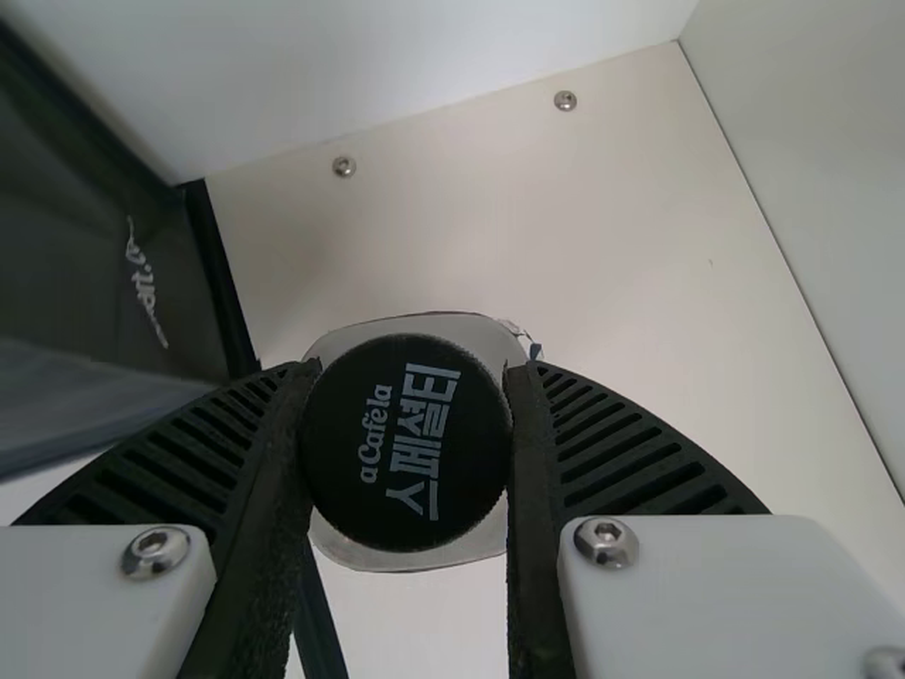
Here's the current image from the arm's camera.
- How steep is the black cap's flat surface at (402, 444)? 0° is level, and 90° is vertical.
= 9 degrees
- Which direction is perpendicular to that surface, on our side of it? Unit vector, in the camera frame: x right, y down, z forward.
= x=-0.03, y=-0.06, z=-1.00
